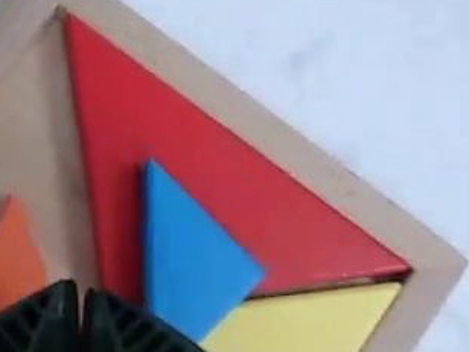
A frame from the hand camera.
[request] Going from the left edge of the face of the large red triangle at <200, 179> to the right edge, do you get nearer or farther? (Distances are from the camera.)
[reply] farther
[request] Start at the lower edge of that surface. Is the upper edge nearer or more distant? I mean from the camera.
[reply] more distant
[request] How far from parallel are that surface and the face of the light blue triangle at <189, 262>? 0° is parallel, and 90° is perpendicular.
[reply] 4°
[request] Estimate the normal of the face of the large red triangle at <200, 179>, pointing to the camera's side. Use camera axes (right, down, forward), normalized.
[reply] (0.27, -0.20, -0.94)
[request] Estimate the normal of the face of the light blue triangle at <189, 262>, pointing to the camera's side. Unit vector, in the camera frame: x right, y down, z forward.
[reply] (0.34, -0.21, -0.92)
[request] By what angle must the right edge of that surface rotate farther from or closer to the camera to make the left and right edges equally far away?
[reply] turn it closer to the camera by 16°
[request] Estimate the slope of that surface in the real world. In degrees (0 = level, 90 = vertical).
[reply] 4°
